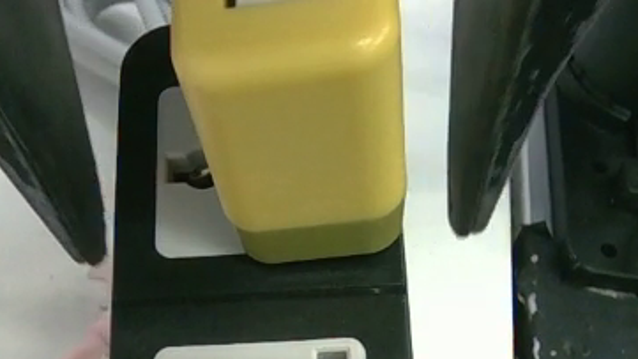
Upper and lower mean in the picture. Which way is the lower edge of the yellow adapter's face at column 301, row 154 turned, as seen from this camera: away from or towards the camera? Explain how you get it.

Normal (right, down, forward): x=0.05, y=0.81, z=-0.58
Result: away from the camera

